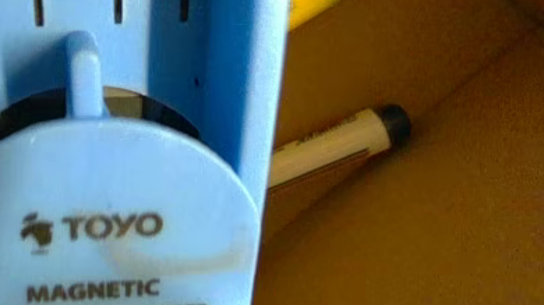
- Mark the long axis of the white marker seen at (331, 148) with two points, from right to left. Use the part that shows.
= (409, 118) and (263, 174)
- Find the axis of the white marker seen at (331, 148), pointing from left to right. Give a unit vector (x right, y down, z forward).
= x=0.92, y=-0.38, z=0.12
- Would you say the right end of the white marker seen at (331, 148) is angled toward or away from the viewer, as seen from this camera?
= Away
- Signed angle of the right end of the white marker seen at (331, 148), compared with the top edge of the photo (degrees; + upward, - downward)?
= 21
